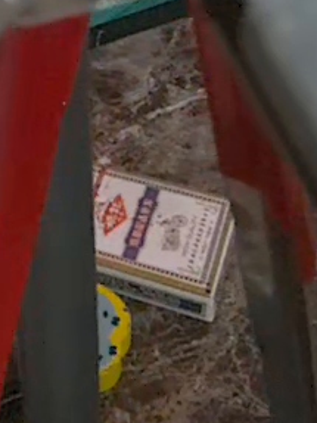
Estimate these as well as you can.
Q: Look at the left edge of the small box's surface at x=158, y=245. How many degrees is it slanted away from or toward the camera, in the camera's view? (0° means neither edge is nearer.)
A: 3 deg toward the camera
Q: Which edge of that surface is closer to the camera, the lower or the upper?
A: the lower edge
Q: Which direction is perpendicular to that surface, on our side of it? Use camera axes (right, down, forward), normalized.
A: (0.04, -0.63, -0.78)
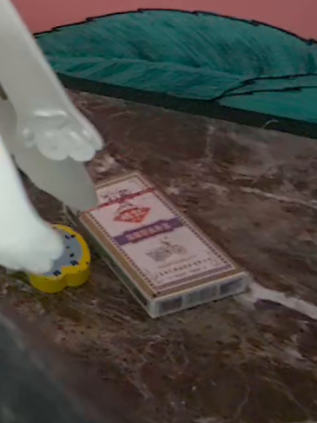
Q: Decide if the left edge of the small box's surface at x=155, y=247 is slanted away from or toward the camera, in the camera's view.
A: toward the camera
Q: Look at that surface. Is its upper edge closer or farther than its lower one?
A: farther
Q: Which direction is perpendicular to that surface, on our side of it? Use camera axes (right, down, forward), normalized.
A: (0.12, -0.64, -0.76)
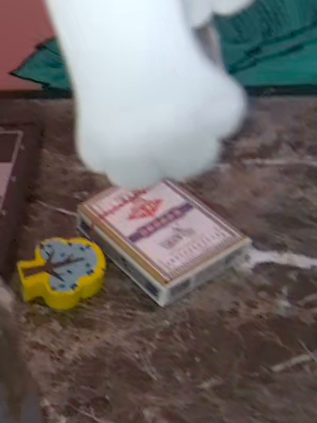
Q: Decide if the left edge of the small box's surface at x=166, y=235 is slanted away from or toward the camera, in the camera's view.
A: toward the camera
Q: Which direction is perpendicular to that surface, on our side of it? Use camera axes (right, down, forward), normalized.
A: (0.11, -0.68, -0.72)
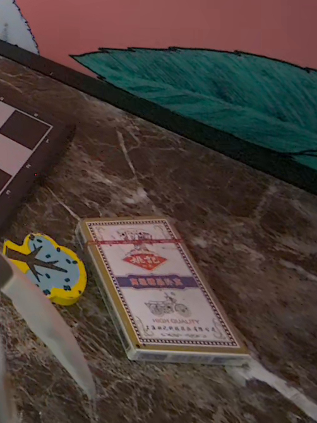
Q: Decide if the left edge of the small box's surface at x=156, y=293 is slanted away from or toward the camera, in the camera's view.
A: toward the camera
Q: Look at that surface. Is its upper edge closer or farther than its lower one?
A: farther
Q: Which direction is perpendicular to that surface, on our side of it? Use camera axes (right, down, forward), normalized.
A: (0.27, -0.48, -0.83)
